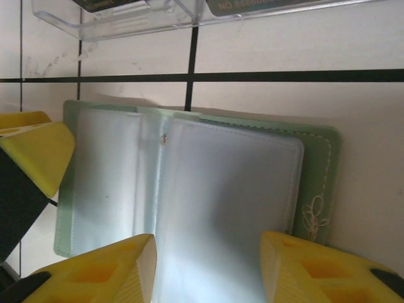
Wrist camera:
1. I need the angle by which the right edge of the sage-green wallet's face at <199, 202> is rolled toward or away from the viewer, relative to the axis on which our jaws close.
toward by 31 deg
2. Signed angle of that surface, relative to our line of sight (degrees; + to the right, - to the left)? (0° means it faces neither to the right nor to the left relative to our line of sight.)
-33
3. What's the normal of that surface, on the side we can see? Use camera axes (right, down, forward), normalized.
(-0.52, 0.06, -0.85)
